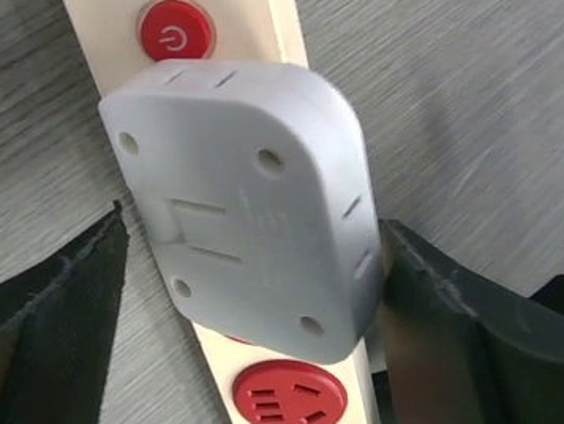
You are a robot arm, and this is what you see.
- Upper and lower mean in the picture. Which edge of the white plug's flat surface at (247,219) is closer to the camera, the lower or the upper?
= upper
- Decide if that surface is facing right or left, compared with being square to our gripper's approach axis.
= left
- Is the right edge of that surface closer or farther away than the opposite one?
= closer
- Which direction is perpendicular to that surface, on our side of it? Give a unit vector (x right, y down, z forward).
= (-0.45, 0.58, -0.67)
